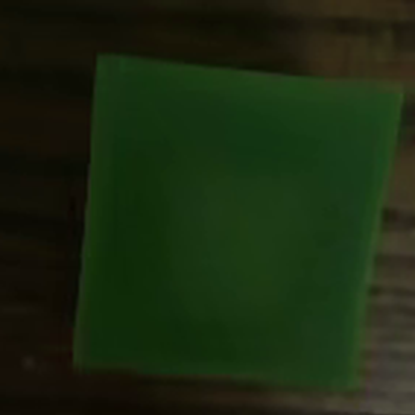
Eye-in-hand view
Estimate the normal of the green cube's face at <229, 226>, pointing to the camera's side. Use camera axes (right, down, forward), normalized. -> x=0.03, y=-0.05, z=-1.00
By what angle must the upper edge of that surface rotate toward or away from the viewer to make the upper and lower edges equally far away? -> turn it toward the viewer by 2 degrees
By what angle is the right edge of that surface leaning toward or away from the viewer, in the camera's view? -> away from the viewer by 3 degrees
